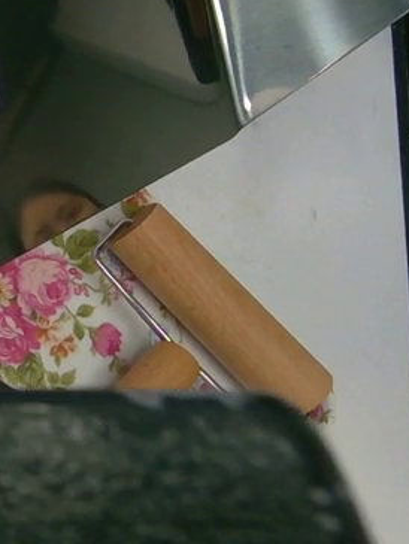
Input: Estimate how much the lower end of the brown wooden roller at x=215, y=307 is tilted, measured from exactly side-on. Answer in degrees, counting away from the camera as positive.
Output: 17
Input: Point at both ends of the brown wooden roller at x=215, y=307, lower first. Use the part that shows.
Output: x=314, y=407 and x=130, y=220
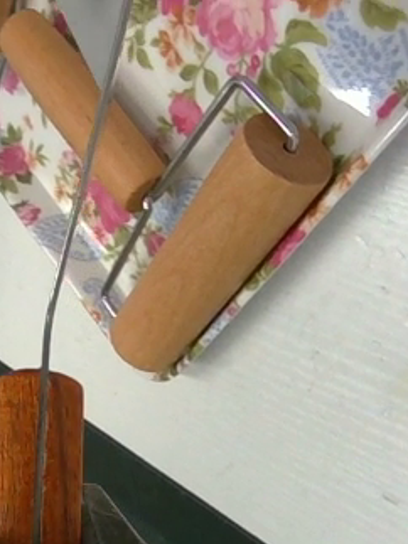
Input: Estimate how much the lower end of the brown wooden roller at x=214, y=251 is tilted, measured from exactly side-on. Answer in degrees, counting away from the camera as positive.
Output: 40
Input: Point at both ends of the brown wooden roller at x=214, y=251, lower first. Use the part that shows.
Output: x=131, y=365 and x=304, y=125
